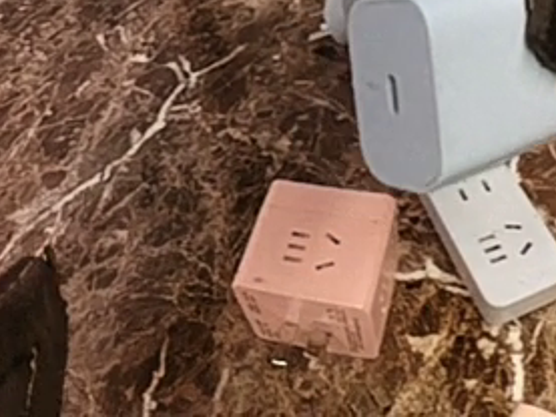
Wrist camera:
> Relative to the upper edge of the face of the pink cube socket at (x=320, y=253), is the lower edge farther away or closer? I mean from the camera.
closer
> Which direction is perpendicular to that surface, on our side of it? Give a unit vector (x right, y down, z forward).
(-0.16, -0.56, -0.82)
